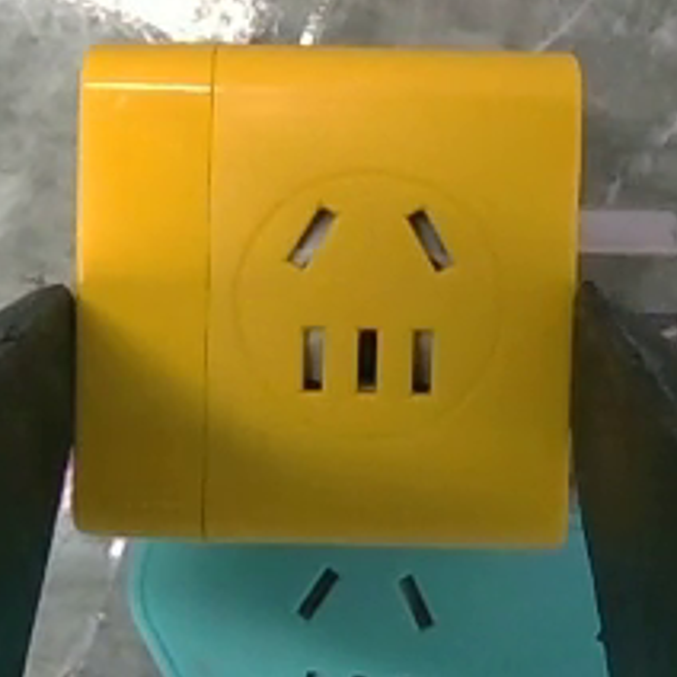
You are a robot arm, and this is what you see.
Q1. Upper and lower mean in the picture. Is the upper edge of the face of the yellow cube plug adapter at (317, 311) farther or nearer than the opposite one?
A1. Nearer.

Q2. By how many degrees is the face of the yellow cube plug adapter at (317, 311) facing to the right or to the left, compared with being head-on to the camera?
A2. 2 degrees left.

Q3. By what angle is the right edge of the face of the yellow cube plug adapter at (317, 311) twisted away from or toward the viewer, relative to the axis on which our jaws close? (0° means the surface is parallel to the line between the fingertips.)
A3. 0 degrees.

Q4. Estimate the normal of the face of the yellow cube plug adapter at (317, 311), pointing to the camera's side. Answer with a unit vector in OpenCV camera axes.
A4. x=-0.03, y=0.17, z=-0.99

